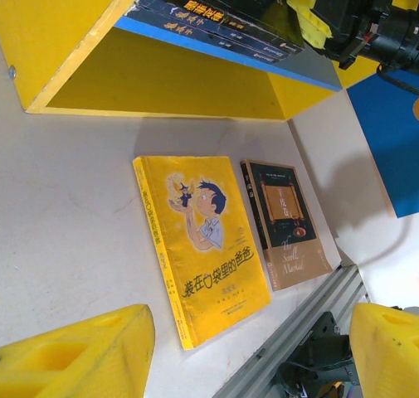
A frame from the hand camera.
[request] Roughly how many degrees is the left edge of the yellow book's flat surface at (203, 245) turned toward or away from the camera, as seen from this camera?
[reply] 40° toward
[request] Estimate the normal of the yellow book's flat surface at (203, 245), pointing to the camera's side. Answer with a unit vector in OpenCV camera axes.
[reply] [0.64, -0.31, -0.70]
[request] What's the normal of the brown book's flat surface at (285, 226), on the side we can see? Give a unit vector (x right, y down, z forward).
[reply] [0.63, -0.33, -0.70]
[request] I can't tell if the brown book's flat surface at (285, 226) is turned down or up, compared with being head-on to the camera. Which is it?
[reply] up
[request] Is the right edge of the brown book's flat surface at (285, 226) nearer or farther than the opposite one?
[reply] farther
